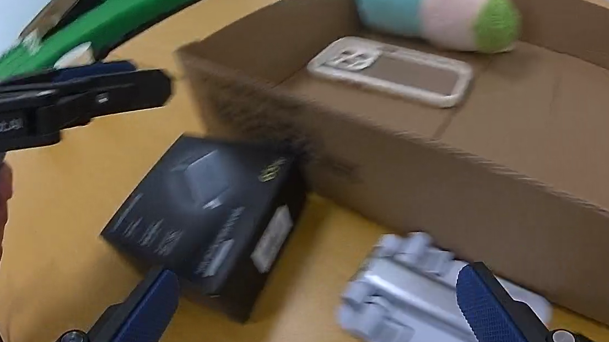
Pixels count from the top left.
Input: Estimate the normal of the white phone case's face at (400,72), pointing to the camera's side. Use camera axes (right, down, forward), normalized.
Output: (-0.17, -0.67, -0.72)
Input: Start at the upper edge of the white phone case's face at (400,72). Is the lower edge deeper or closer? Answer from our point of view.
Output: closer
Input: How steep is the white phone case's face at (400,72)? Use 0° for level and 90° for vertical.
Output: 1°
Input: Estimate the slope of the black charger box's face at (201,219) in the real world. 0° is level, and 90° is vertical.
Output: 2°
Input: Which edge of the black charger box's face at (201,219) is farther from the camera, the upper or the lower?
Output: the upper edge
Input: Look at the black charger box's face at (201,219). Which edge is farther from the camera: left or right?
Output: the left edge
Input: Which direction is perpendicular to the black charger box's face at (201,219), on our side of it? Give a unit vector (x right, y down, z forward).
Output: (-0.15, -0.69, -0.71)
